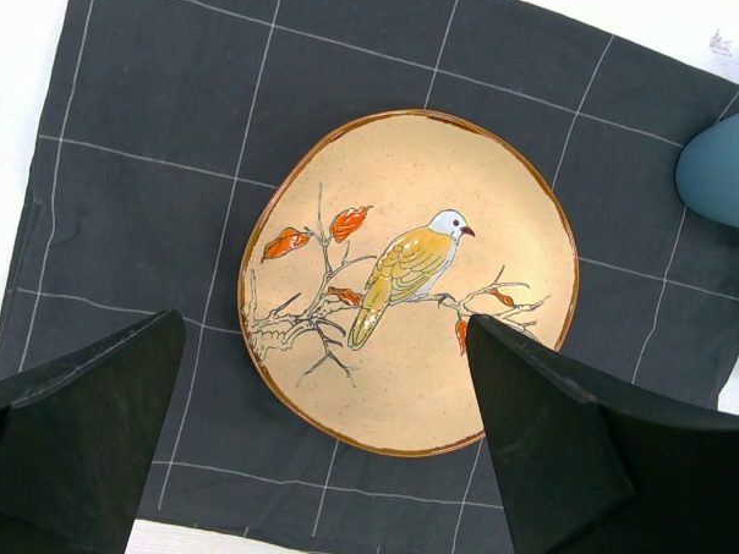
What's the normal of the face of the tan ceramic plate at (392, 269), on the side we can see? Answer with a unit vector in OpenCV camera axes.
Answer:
[0.18, 0.12, -0.98]
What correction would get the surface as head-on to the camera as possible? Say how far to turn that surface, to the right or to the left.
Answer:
Turn it 13° to the left.
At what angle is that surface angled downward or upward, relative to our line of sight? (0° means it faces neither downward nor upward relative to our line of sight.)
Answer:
6° downward.
